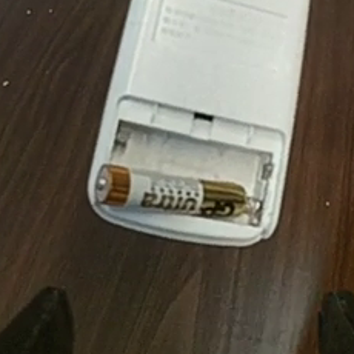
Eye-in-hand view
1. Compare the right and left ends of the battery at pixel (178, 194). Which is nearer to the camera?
left
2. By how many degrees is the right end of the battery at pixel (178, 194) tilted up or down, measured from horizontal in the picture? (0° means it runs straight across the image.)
down by 7 degrees
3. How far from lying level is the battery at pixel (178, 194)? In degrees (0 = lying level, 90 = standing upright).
44 degrees
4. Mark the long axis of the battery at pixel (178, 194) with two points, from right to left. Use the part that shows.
(260, 203) and (96, 183)
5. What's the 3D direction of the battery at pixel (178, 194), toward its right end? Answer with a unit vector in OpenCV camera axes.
x=0.92, y=0.13, z=0.37
